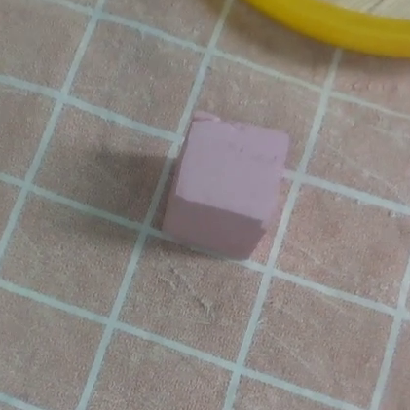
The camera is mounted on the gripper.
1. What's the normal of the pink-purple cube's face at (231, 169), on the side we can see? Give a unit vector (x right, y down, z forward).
[0.20, -0.40, -0.89]
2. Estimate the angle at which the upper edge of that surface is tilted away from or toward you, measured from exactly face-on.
26 degrees away
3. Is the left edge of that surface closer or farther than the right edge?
Closer
